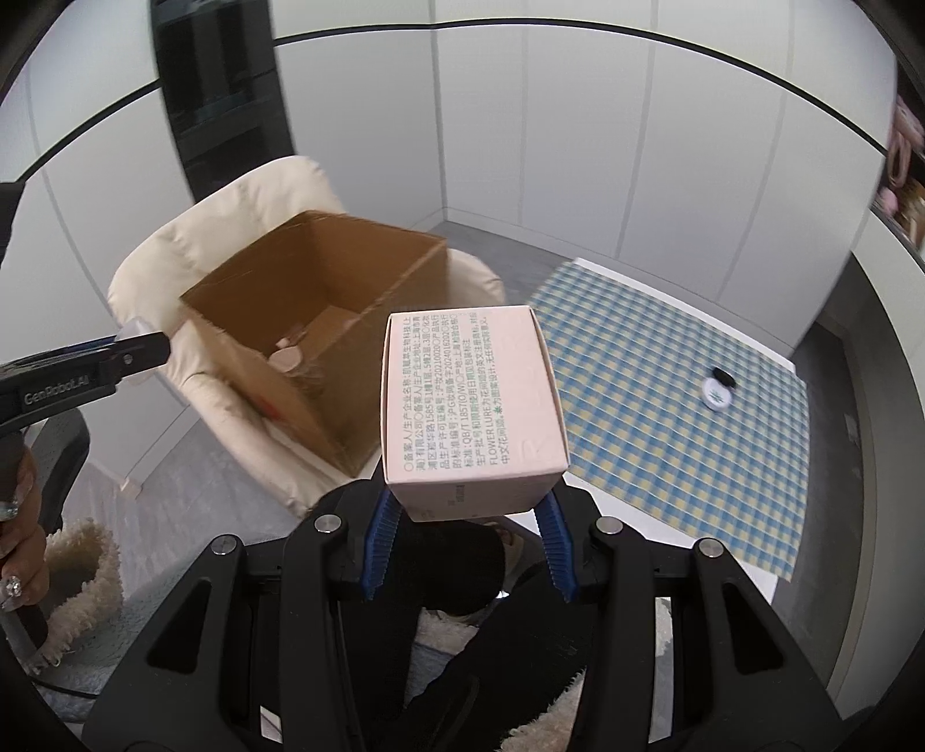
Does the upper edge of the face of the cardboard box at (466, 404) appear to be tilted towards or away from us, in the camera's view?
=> away from us
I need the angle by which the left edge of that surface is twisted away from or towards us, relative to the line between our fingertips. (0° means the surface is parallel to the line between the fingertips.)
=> 0°
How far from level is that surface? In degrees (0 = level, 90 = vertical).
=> 7°
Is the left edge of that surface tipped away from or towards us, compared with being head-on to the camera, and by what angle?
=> 0°
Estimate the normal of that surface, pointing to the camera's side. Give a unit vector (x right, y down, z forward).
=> [0.00, -0.52, -0.85]
